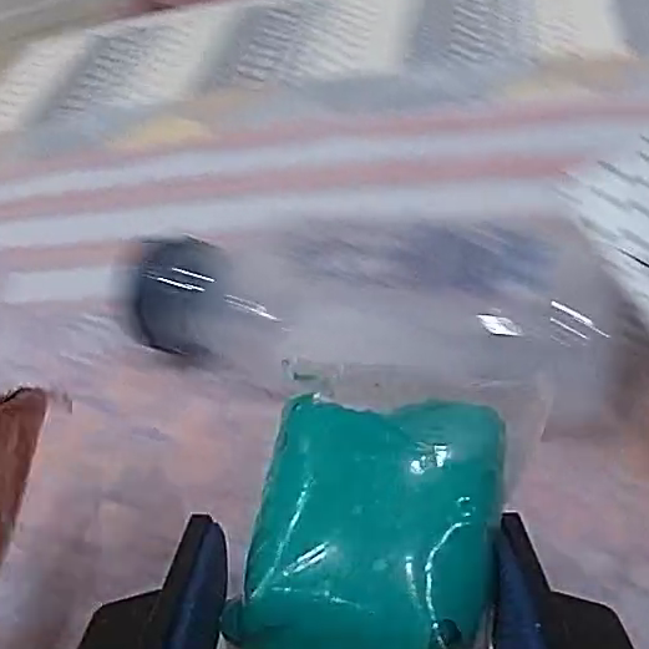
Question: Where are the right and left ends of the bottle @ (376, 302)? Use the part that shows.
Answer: (623, 297) and (130, 312)

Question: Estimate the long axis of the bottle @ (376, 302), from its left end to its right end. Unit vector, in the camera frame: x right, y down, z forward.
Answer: [0.92, -0.02, -0.39]

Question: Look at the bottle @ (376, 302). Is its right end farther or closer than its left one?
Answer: closer

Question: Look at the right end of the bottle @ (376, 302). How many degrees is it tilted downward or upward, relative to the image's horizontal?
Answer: 2 degrees up

